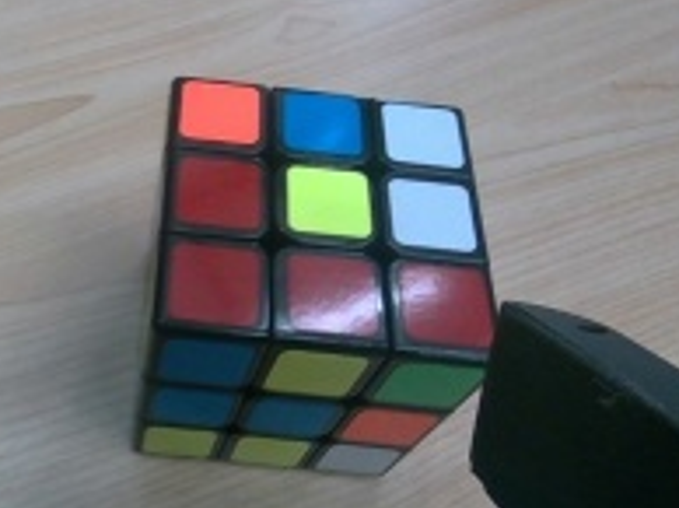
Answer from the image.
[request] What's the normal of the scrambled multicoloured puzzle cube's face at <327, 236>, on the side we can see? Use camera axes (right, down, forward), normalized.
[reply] x=0.29, y=-0.54, z=-0.79
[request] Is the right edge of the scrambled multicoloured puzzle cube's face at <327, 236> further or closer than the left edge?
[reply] further
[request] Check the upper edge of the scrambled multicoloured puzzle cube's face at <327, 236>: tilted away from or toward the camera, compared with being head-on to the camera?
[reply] away
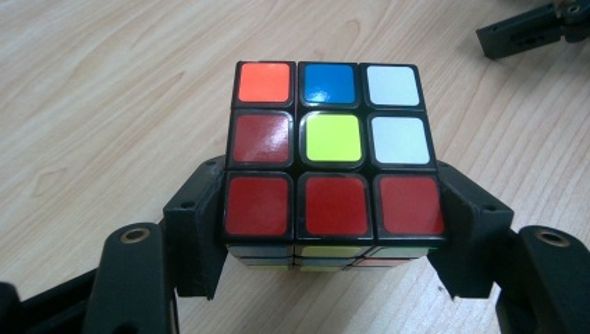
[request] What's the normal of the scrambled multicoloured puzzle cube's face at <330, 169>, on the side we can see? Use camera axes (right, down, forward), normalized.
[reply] x=0.01, y=-0.37, z=-0.93
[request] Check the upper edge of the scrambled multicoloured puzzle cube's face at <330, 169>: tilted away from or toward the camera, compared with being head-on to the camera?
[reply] away
